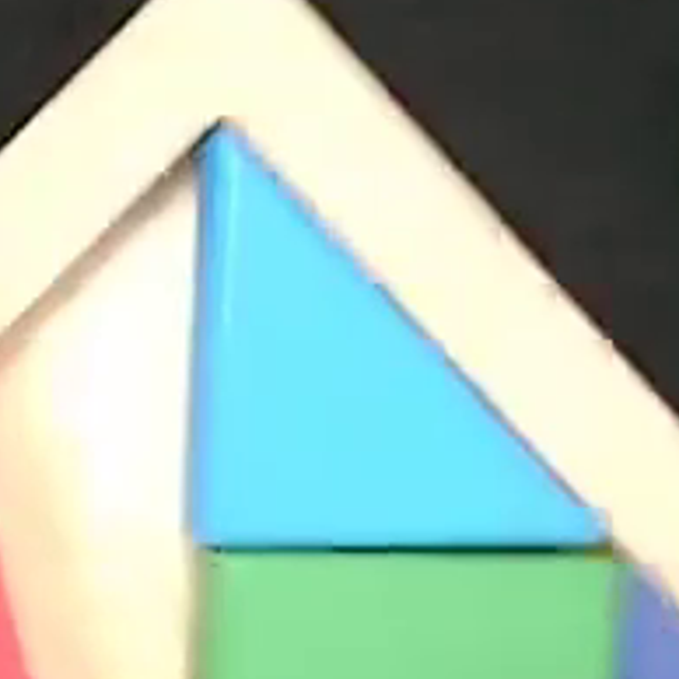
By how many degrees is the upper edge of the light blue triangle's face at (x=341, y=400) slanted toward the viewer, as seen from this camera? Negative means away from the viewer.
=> 4
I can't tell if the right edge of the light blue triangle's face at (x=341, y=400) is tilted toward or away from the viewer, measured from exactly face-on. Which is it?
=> Away.
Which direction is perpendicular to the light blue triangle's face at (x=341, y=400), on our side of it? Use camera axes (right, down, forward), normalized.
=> [0.37, 0.02, -0.93]
